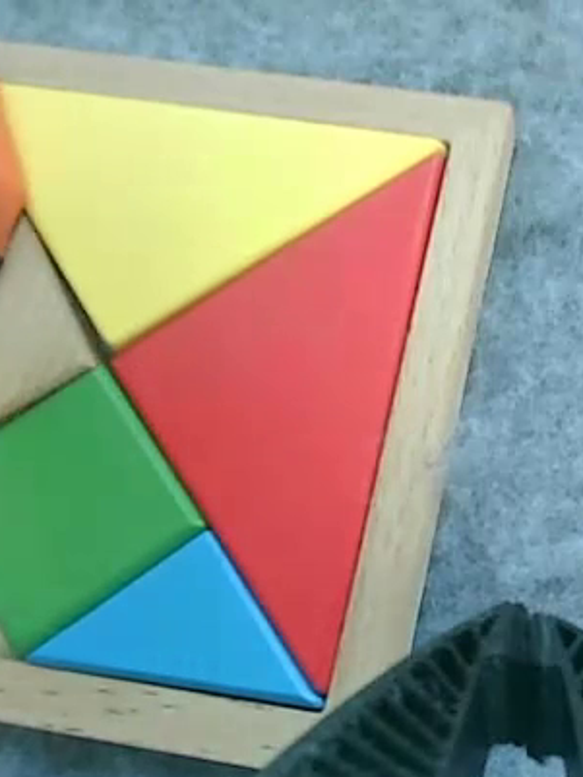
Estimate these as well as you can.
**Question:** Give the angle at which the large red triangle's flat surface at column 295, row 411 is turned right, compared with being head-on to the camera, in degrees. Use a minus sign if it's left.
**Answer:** -19

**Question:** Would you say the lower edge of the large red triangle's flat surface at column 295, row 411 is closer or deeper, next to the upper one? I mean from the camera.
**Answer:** Closer.

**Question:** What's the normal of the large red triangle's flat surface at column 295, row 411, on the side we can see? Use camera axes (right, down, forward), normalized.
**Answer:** x=-0.31, y=-0.32, z=-0.90

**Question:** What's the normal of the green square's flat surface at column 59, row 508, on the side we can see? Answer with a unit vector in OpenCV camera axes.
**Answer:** x=-0.33, y=-0.32, z=-0.89

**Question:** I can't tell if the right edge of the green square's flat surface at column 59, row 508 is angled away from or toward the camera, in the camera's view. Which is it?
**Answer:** Toward.

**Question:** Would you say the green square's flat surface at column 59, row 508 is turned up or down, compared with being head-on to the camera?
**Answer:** Up.

